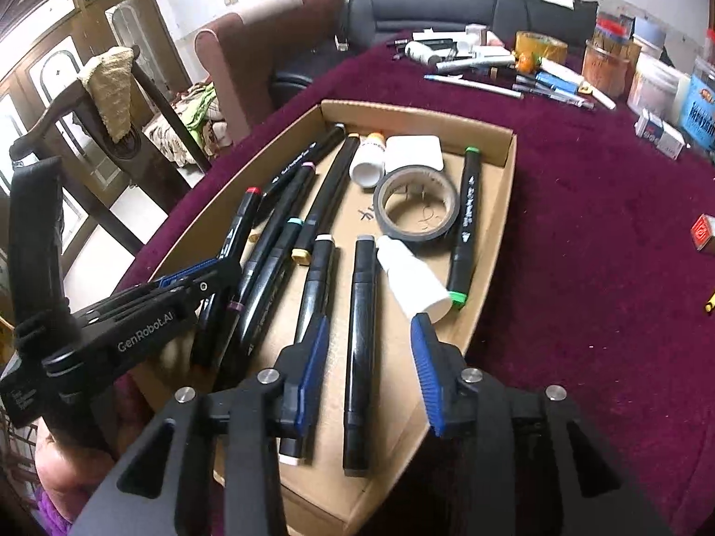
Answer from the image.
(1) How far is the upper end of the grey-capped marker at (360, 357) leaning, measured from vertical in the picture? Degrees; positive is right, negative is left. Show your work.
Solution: Ends: upper (366, 235); lower (355, 476)
Result: 2
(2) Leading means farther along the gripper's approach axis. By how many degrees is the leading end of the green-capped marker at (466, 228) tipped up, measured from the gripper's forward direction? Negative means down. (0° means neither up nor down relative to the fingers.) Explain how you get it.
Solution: Ends: upper (472, 147); lower (455, 308)
Axis, lower to upper (right, down, forward): [0.30, -0.85, 0.42]
Fingers: [0.04, -0.33, 0.94]
Result: 44
